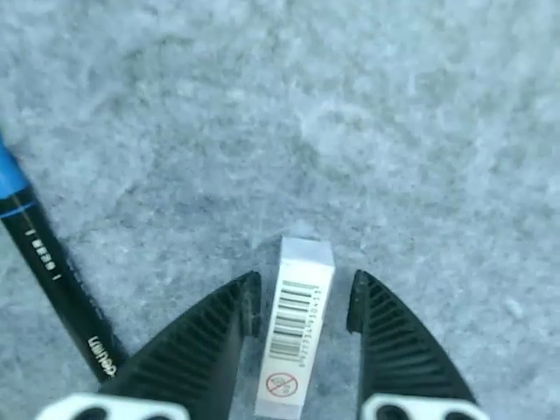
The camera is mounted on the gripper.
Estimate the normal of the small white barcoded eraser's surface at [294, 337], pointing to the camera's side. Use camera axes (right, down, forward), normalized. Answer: (-0.07, 0.36, -0.93)
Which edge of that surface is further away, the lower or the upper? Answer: lower
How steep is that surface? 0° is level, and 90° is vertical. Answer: 1°
